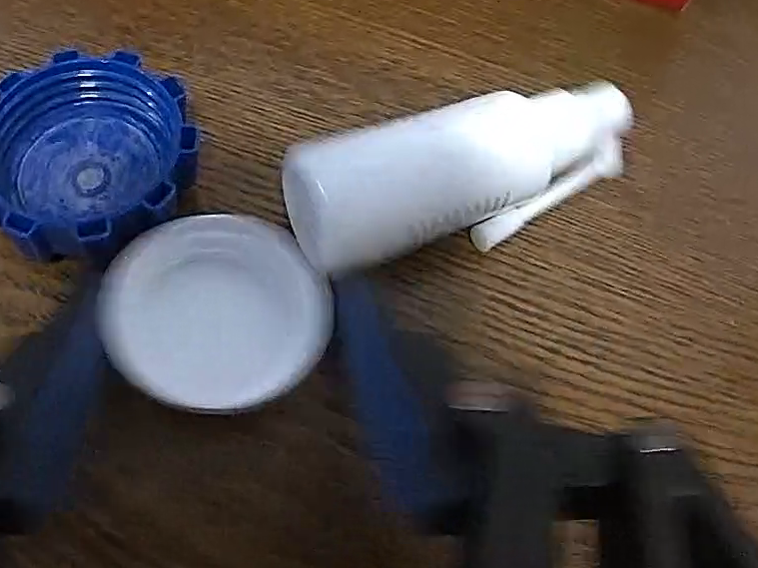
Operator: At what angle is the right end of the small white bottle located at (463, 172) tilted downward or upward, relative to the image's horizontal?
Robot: up by 16°
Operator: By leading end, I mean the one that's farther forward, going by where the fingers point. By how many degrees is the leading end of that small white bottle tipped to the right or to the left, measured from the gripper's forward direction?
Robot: right by 72°
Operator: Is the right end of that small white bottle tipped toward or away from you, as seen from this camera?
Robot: away
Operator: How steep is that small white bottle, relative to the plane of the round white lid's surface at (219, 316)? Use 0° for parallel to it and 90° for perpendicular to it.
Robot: 8°
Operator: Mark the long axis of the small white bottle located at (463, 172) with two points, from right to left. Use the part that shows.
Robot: (633, 119) and (288, 218)
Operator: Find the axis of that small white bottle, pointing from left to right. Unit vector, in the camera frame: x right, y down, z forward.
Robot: x=0.86, y=-0.27, z=0.43
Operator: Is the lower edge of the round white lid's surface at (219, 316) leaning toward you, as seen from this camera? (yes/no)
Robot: yes
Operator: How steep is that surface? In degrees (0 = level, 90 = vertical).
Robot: 5°
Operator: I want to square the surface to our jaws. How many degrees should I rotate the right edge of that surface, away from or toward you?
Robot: turn it away from me by 1°
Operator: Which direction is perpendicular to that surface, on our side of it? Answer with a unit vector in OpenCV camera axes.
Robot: x=0.20, y=-0.34, z=-0.92
